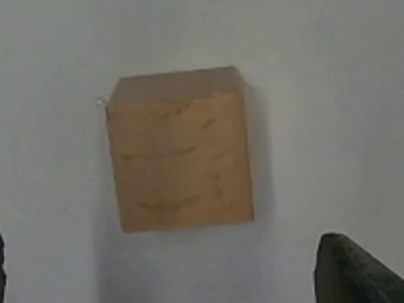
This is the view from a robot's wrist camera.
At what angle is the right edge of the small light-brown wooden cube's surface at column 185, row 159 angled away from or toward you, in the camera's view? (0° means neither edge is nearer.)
toward by 1 degree
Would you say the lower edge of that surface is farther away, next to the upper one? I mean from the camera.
yes
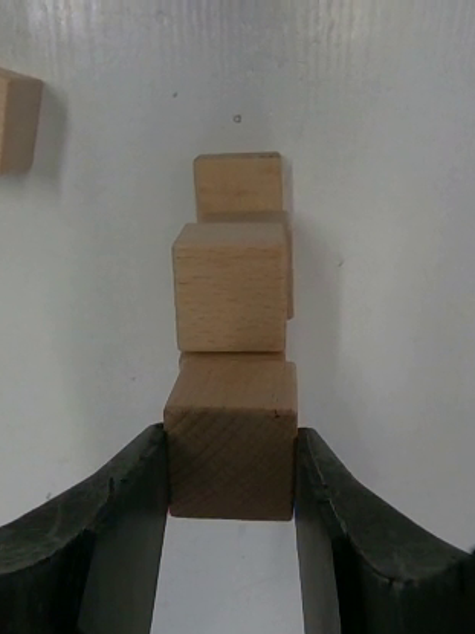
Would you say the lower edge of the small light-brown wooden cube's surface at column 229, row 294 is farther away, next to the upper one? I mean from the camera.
yes
